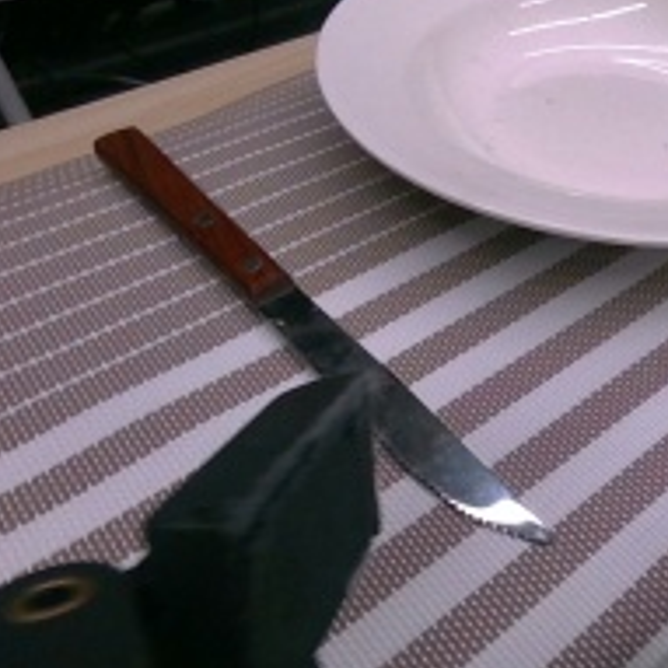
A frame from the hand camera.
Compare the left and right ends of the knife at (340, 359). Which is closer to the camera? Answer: Right
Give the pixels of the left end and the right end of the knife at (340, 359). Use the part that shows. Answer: (109, 131) and (538, 553)
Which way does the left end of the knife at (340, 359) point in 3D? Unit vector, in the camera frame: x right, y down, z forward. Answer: (-0.57, -0.58, 0.59)
